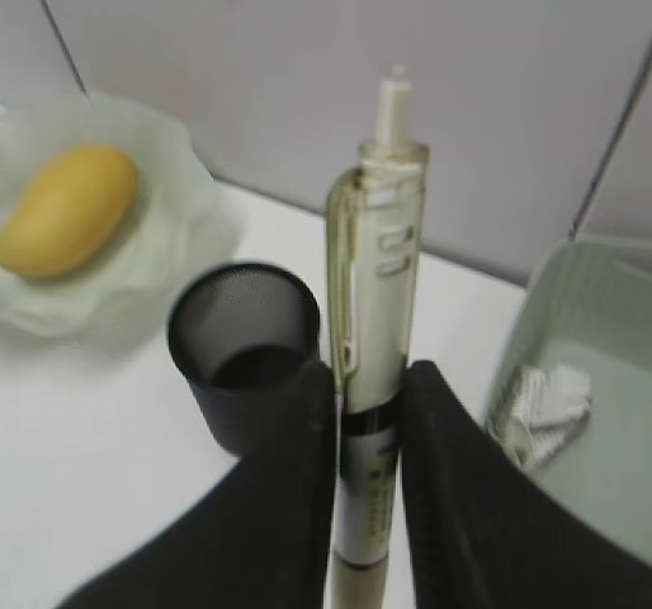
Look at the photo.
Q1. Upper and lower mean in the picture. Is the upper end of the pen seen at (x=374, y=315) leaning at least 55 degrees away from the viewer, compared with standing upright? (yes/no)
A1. no

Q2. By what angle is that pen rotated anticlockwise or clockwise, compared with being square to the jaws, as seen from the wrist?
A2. clockwise by 2 degrees

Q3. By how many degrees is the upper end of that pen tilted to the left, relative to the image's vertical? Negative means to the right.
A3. -3

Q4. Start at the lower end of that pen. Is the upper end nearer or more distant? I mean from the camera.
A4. nearer

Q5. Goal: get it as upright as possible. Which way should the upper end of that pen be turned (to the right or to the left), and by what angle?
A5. turn it to the left by 1 degree

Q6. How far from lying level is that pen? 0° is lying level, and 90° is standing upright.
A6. 57 degrees

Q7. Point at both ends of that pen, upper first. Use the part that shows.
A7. (x=386, y=67) and (x=362, y=577)

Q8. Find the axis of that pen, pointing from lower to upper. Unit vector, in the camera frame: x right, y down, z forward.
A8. (0.01, -0.91, -0.42)

